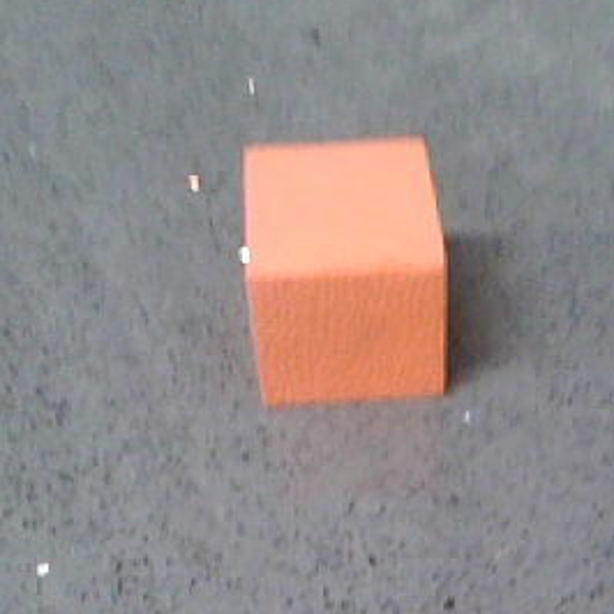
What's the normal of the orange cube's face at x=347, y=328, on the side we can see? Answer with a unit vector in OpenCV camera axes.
(0.03, 0.70, -0.72)
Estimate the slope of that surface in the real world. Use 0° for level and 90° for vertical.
90°.
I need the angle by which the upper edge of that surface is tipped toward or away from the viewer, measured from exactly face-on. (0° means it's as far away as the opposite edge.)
45° toward the viewer.
